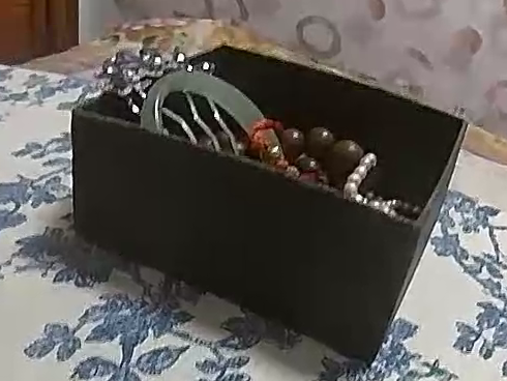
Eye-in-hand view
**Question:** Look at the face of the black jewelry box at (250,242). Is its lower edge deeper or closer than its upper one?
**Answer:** deeper

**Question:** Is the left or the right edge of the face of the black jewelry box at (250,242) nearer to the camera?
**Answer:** right

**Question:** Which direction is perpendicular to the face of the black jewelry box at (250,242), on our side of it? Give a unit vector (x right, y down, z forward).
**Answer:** [-0.42, 0.39, -0.82]

